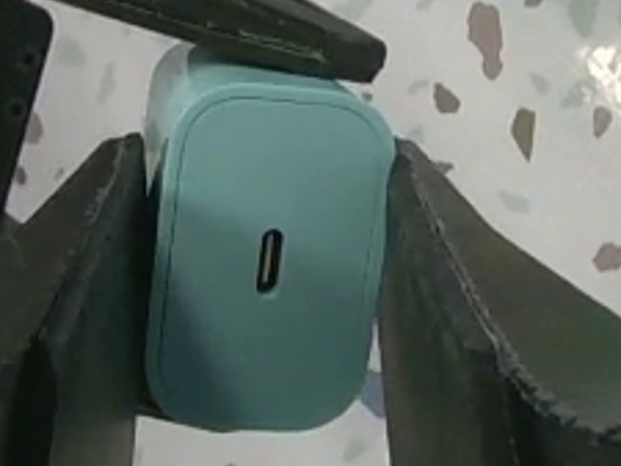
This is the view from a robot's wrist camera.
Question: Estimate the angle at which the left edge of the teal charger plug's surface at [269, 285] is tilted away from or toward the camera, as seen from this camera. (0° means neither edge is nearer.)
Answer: 6 degrees toward the camera.

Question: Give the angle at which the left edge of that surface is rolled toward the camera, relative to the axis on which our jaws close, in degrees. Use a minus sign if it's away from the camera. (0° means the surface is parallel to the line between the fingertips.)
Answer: 6

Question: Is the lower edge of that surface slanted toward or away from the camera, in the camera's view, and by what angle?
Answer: 17 degrees away from the camera.

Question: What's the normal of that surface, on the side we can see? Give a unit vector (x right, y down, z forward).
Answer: [0.14, 0.24, -0.96]

